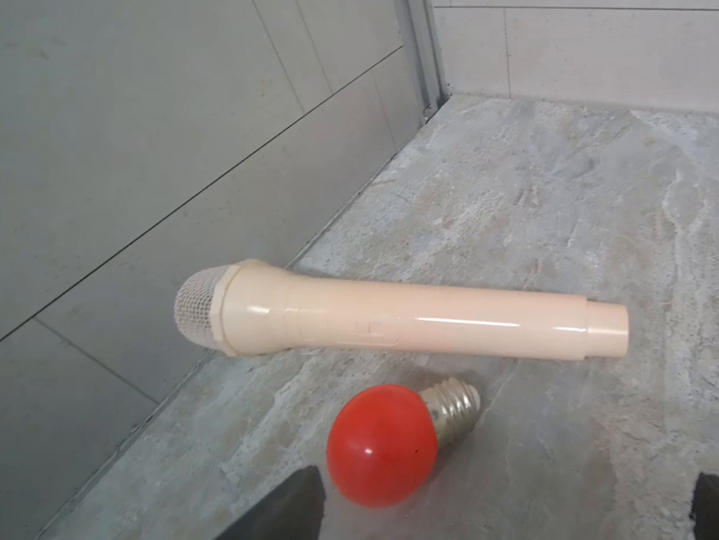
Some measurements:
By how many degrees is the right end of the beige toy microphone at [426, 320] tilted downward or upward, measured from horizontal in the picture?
Downward by 3 degrees.
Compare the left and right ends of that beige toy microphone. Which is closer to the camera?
The right end.
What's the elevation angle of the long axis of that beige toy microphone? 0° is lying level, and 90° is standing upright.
4 degrees.
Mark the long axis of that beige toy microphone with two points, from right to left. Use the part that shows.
[628, 333] and [174, 305]
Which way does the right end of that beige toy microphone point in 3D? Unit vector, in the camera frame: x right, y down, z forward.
[0.91, 0.06, -0.41]
